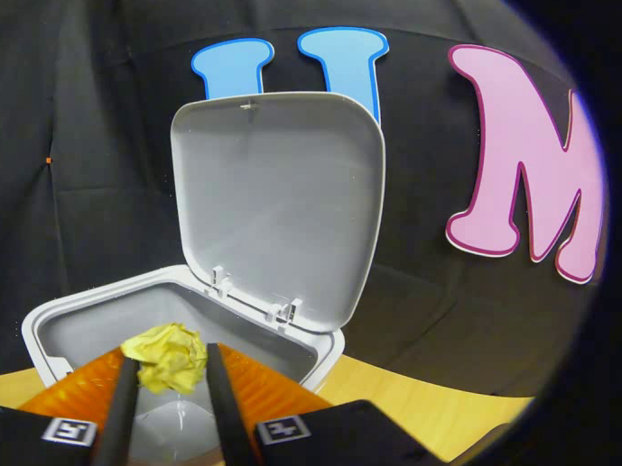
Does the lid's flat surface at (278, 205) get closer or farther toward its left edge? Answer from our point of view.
farther

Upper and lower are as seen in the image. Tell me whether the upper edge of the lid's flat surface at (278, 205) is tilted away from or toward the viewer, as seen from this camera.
toward

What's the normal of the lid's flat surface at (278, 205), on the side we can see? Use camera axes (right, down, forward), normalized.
x=-0.45, y=0.29, z=-0.85

